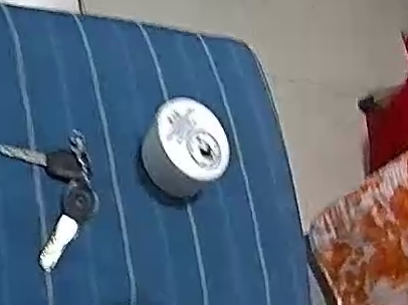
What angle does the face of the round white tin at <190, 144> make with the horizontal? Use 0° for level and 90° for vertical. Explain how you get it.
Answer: Normal (right, down, forward): [0.48, -0.42, -0.77]
Up: [0.50, -0.46, -0.73]
Result: 4°
